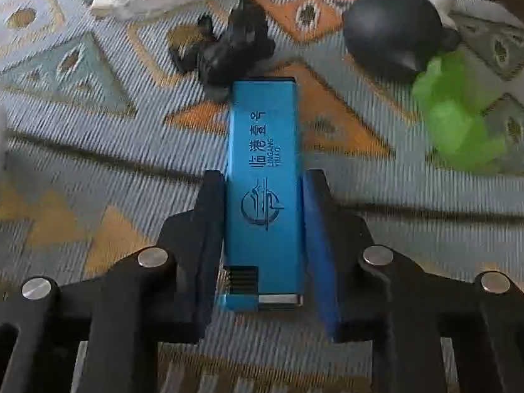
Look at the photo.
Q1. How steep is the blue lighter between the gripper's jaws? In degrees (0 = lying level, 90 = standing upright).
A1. 1 degree

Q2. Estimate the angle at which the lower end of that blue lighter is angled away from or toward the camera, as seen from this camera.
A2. Toward the camera by 23 degrees

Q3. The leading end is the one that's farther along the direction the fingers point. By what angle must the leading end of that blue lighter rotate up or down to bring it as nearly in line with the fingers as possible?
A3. Turn it down by 38 degrees

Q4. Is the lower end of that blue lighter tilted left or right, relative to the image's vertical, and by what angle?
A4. Left by 1 degree

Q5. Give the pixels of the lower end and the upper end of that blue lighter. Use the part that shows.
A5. (261, 310) and (265, 78)

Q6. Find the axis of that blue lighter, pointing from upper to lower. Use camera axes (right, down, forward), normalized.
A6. x=-0.02, y=0.94, z=-0.35

